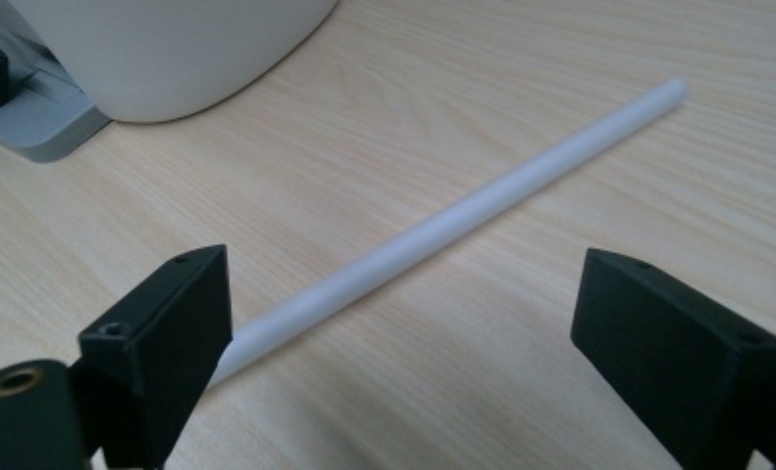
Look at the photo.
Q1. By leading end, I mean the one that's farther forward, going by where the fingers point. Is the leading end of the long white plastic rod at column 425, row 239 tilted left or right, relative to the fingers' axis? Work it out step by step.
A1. Ends: right column 684, row 85; left column 203, row 370
Axis, left to right (right, down, forward): x=0.82, y=-0.47, z=0.31
Fingers: x=-0.07, y=-0.31, z=0.95
Result: right

